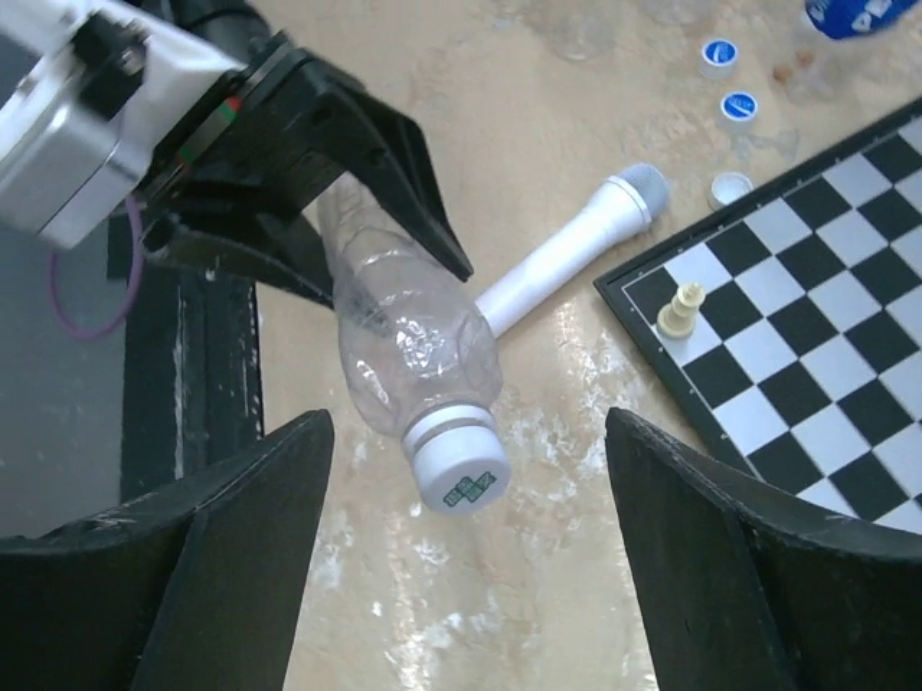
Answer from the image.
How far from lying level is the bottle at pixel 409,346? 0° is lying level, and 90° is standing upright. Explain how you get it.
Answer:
Ends: lower 477,509; upper 340,177
Axis, upper to lower (right, down, forward): (0.35, 0.72, -0.60)
Up: (-0.11, -0.32, -0.94)
Result: 17°
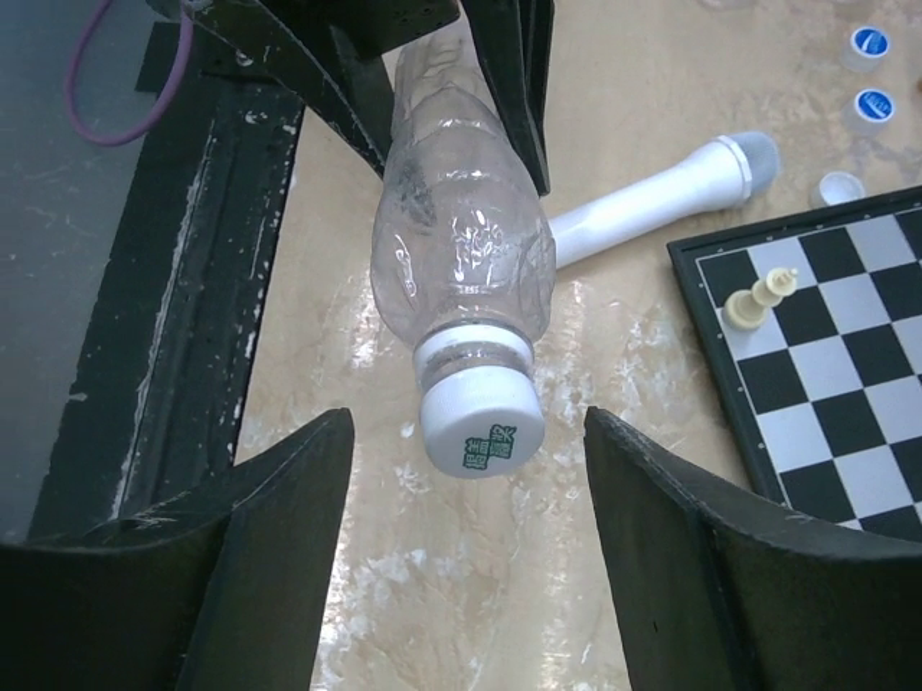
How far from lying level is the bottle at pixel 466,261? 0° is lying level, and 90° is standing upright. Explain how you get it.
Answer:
Ends: lower 487,476; upper 442,20
Axis, upper to lower (right, down, forward): (0.08, 0.87, -0.49)
Up: (-0.01, -0.28, -0.96)
Result: 13°
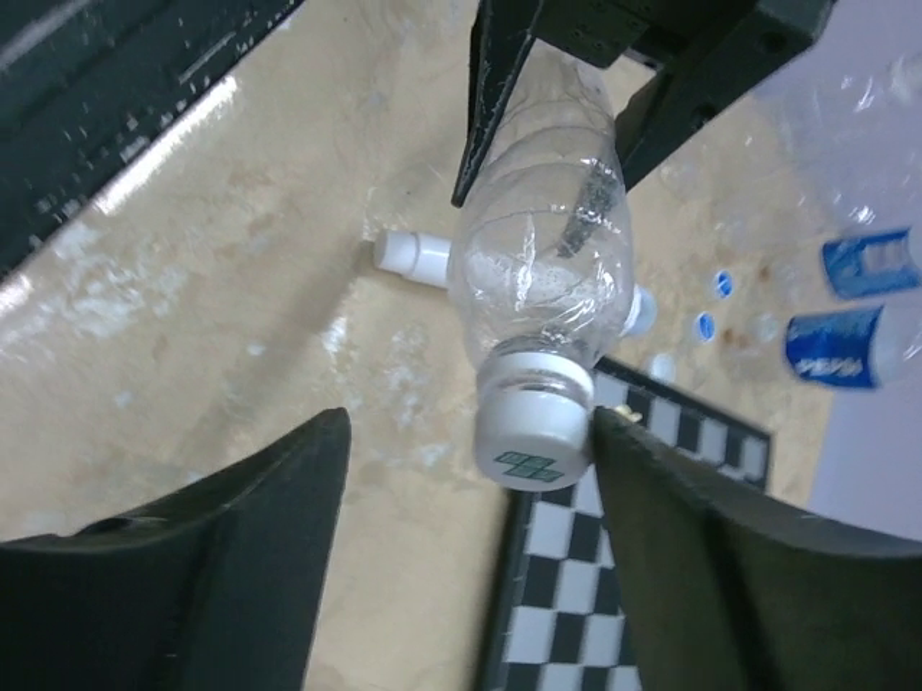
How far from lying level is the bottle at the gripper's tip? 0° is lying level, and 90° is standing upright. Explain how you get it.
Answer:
Ends: upper 562,42; lower 525,490
Axis, lower to upper (right, down, forward): (0.14, -0.85, 0.51)
Up: (0.54, -0.09, -0.84)
Result: 16°
